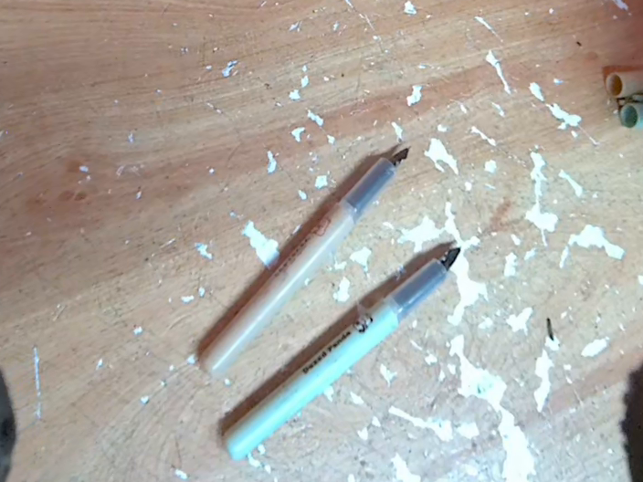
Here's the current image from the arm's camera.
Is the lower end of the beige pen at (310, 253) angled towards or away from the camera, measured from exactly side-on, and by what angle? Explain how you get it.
Ends: lower (205, 369); upper (405, 147)
Axis, upper to lower (right, down, forward): (-0.69, 0.68, -0.25)
Result: 13 degrees towards the camera
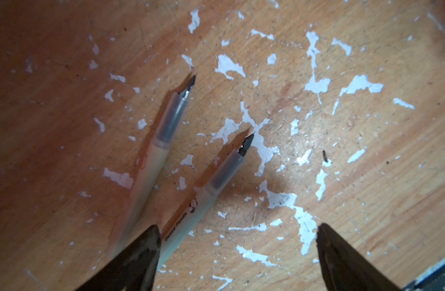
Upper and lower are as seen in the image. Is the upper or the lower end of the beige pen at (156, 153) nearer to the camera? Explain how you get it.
Ends: upper (191, 73); lower (111, 257)
Axis, lower to upper (right, down, forward): (0.45, -0.87, -0.19)
Result: the upper end
